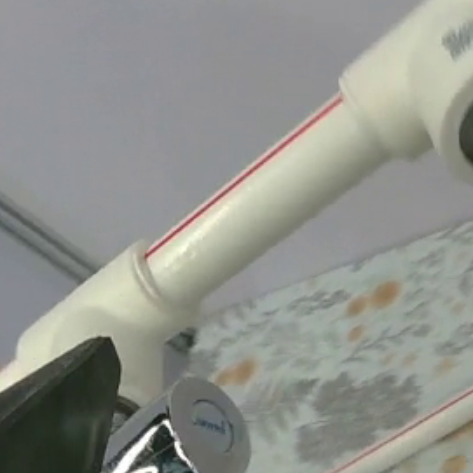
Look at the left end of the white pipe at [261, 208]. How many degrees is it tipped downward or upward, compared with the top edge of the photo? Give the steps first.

Ends: left [158, 291]; right [365, 124]
Result: 39° down.

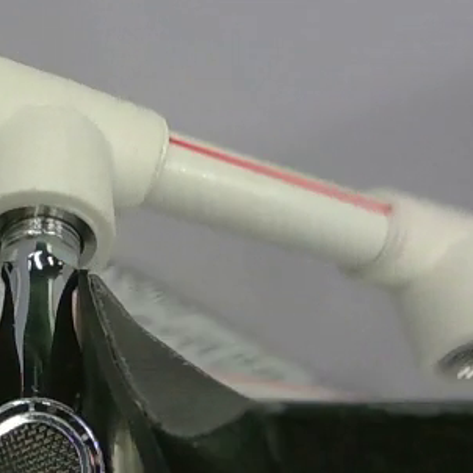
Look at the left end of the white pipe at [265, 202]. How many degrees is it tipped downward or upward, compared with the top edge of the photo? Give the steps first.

Ends: left [155, 170]; right [386, 239]
Result: 17° up.

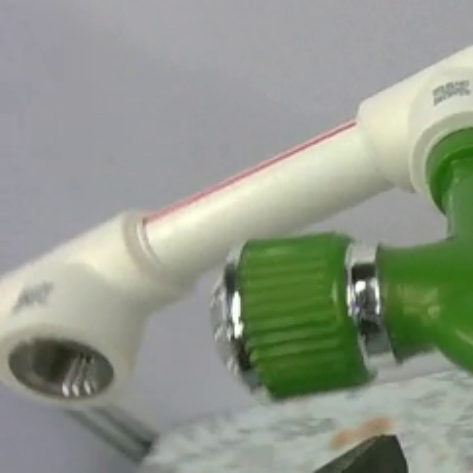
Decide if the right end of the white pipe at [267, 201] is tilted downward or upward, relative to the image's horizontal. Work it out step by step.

Ends: right [373, 154]; left [152, 252]
Result: Up.

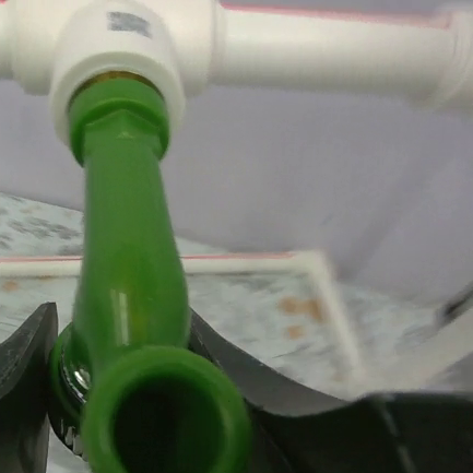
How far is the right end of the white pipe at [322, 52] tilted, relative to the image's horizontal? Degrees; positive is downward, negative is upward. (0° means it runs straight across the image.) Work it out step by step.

Ends: right [451, 60]; left [214, 44]
Result: 4

